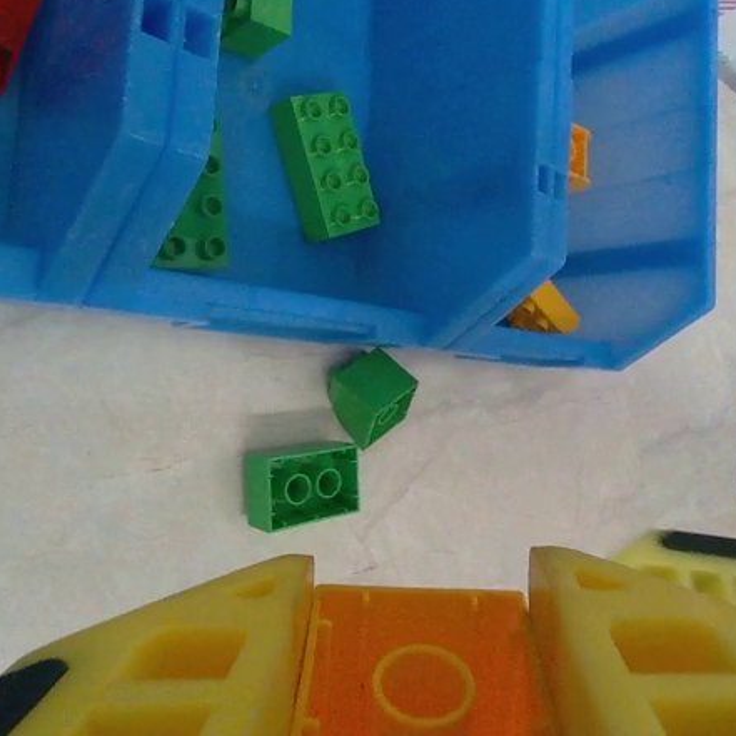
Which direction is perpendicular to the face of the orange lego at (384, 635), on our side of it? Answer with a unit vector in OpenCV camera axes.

x=0.01, y=-0.60, z=-0.80

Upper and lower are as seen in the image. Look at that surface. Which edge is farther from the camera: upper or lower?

upper

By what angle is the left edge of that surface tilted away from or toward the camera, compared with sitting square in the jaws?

toward by 4 degrees

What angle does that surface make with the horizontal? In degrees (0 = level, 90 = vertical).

52 degrees

